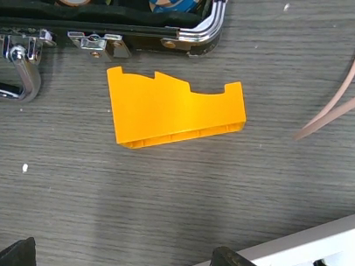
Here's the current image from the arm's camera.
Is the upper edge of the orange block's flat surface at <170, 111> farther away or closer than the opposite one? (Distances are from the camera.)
Farther away
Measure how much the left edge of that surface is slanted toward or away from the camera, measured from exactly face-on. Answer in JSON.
{"direction": "away", "degrees": 8}
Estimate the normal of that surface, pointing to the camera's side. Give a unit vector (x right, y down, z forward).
[-0.11, -0.10, -0.99]
